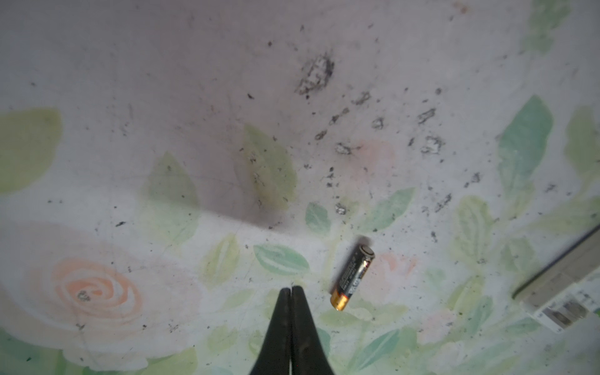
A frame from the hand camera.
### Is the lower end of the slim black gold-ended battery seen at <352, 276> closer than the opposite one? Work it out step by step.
Ends: lower <334, 307>; upper <369, 247>
Axis, upper to lower (right, down, forward): (-0.40, 0.87, 0.30)
Result: Nope

